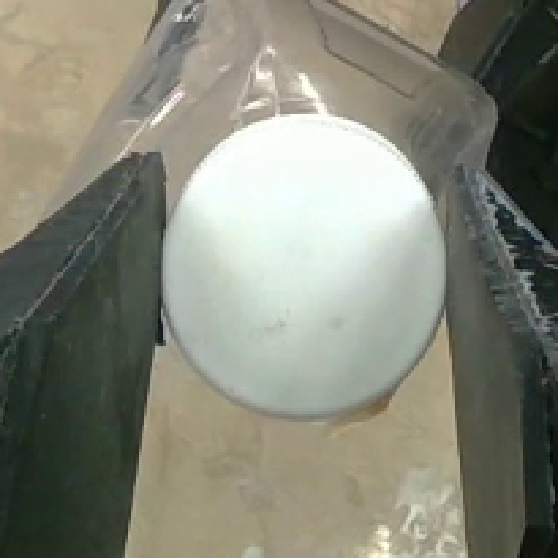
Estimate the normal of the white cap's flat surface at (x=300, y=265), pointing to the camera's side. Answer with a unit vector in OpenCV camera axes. (-0.06, 0.01, -1.00)
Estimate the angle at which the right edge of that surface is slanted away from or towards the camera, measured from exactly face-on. towards by 2 degrees
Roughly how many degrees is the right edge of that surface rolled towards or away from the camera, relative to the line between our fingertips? 0 degrees
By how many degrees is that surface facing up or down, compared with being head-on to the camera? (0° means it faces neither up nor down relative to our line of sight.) 0 degrees
